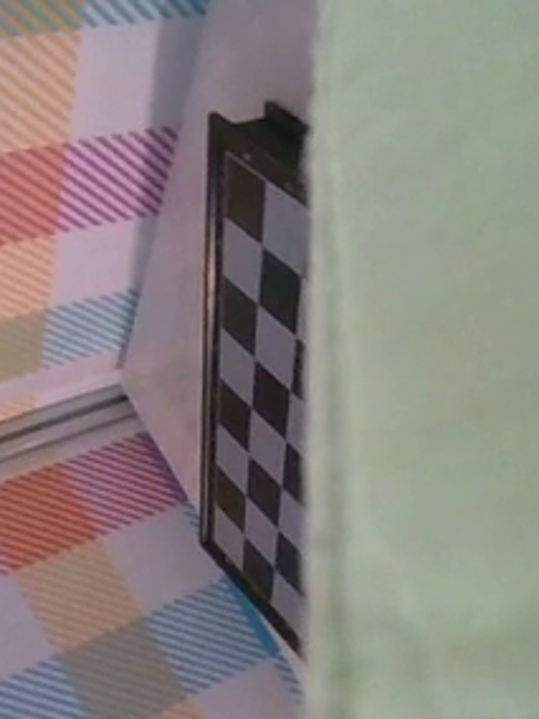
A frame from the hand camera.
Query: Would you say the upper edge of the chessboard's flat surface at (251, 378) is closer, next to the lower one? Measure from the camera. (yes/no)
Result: yes
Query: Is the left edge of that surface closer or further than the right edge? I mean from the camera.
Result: further
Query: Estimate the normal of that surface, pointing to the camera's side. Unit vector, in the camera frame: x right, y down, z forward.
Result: x=-0.82, y=0.28, z=-0.50
